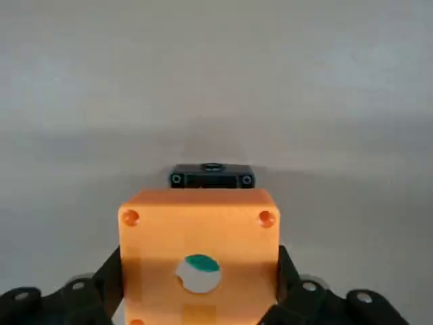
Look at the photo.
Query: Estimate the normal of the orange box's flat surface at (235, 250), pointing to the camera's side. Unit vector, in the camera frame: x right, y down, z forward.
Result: [-0.02, 0.09, -1.00]
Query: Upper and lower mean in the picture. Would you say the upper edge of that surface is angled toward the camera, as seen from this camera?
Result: yes
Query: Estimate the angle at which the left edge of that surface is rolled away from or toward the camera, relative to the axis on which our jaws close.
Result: 0 degrees
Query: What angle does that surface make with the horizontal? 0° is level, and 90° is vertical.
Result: 6 degrees
